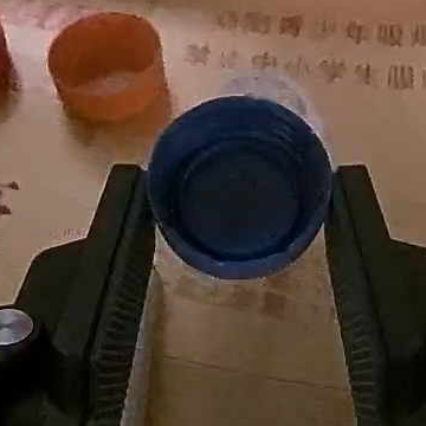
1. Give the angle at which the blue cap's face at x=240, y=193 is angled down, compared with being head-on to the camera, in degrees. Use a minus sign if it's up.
-9
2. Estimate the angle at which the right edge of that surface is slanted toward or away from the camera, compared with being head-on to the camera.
Toward by 4°.
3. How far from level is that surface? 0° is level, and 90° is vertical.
20°.
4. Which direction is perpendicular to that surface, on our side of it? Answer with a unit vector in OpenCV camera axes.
(-0.11, -0.14, -0.98)
